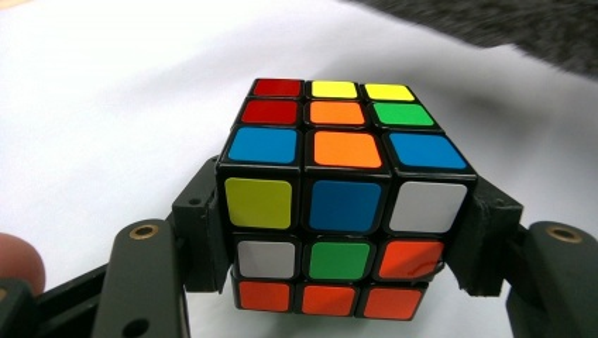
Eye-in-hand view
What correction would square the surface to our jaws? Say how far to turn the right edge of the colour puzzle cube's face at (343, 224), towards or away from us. Turn it 1° away from us
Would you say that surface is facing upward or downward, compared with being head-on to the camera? Down
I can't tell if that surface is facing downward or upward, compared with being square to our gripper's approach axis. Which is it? Down
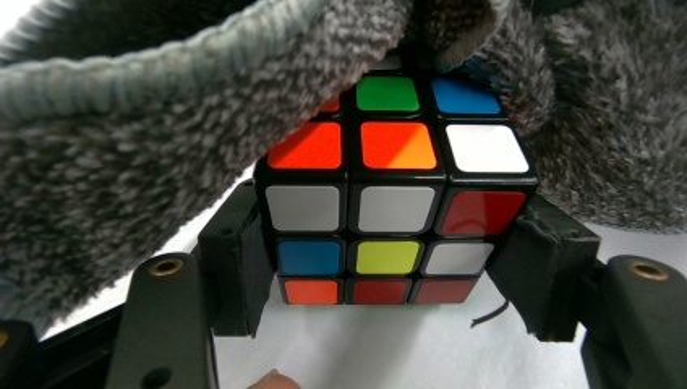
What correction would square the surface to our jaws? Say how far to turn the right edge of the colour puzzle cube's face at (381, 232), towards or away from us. 0°
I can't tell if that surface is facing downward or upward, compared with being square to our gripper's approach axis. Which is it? Down
